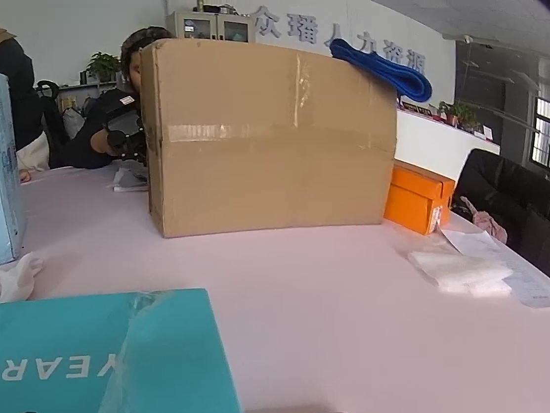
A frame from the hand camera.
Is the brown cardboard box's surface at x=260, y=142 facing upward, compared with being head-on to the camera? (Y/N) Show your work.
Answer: Normal (right, down, forward): x=0.47, y=0.29, z=-0.83
Result: N
